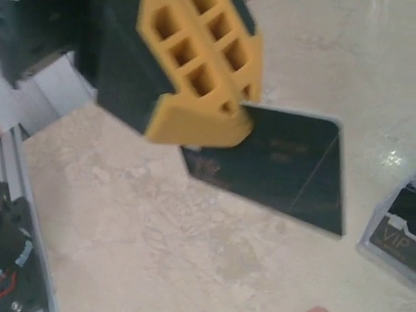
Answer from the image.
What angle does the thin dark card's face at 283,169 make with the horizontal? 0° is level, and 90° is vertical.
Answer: 79 deg
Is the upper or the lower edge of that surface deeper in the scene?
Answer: lower
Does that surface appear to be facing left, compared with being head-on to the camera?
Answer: yep
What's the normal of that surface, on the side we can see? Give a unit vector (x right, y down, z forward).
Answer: (-0.62, 0.53, -0.57)
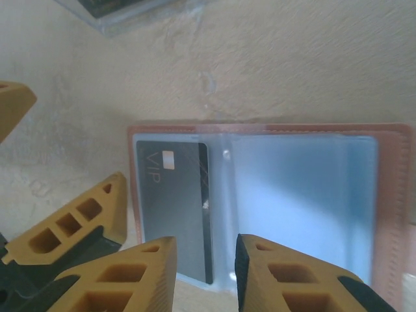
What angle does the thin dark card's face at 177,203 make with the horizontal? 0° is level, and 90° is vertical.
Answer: 3 deg
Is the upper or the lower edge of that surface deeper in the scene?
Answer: lower
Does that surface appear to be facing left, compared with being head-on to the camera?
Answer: yep
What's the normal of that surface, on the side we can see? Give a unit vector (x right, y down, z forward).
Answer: (-0.50, 0.19, -0.85)
